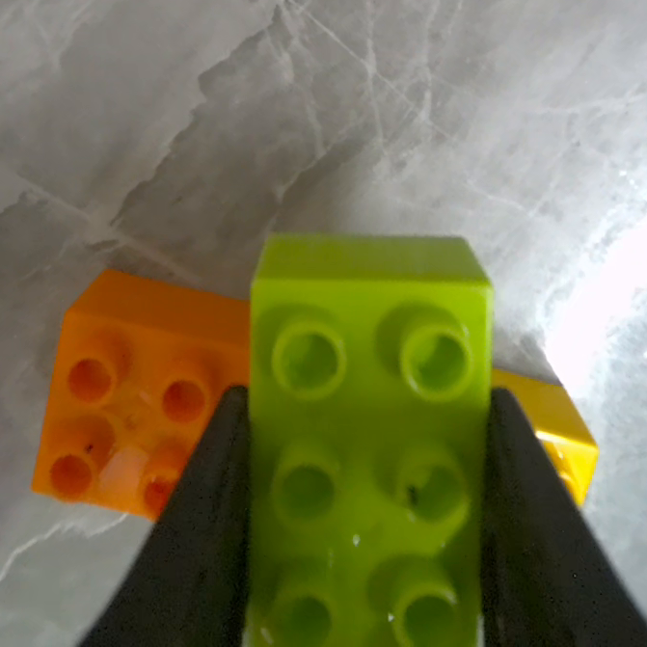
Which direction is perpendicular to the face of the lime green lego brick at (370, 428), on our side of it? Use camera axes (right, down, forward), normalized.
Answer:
(-0.06, 0.29, -0.96)
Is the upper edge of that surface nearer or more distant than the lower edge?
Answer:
Nearer.
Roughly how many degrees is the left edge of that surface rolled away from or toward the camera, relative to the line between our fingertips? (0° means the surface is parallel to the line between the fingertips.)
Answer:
0 deg.
